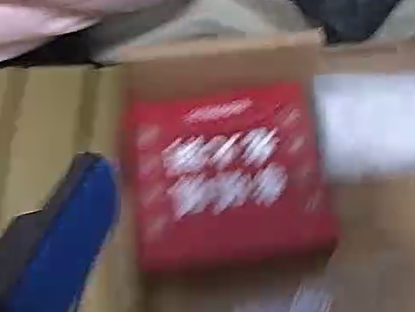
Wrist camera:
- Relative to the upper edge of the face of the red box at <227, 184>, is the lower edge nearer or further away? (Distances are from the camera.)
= nearer
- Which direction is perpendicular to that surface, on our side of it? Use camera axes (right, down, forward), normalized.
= [-0.04, -0.48, -0.87]
